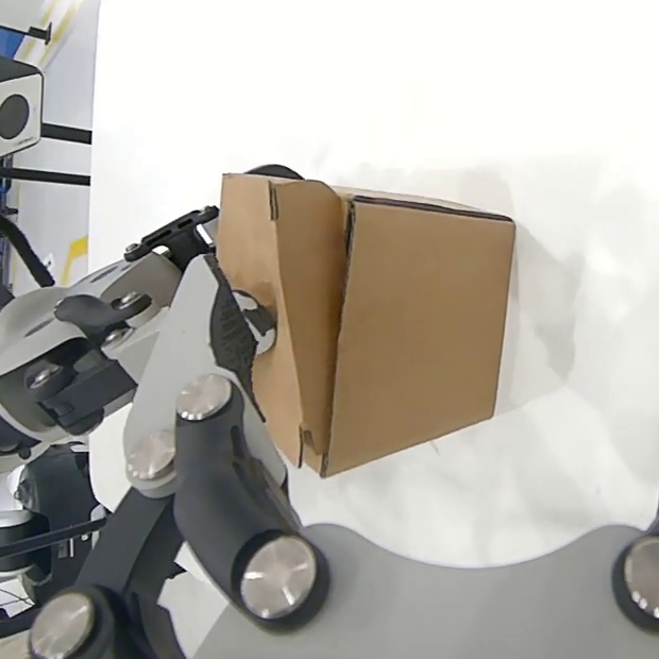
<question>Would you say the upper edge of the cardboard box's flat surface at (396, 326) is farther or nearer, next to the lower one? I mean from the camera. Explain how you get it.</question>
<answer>Normal (right, down, forward): (0.49, 0.30, -0.82)
Result: nearer</answer>
